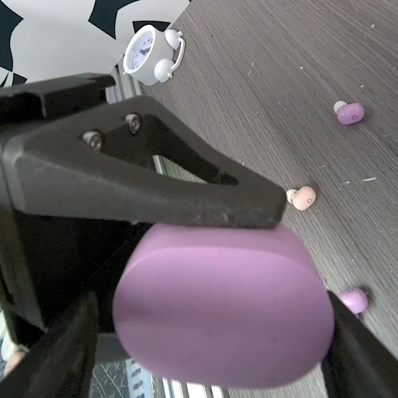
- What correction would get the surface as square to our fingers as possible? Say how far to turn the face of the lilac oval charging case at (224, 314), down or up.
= Turn it 13° down
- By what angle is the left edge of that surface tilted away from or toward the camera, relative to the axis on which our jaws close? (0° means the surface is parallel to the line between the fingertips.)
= 7° away
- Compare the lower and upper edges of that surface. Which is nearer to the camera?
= Upper
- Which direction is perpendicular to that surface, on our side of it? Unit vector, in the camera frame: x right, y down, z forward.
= x=-0.14, y=0.41, z=-0.90
